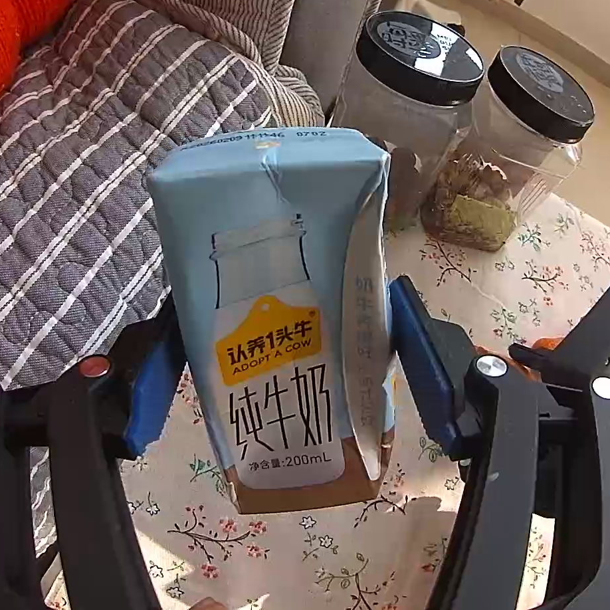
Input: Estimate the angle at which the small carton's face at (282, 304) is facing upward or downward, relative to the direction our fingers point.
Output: upward by 5 deg
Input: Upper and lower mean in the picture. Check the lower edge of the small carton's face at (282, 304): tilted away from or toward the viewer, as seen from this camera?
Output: away from the viewer
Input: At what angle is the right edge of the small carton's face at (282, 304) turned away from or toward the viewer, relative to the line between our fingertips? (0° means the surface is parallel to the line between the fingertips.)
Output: away from the viewer by 6 deg
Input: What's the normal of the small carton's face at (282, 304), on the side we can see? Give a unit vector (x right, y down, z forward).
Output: x=0.15, y=0.45, z=-0.88
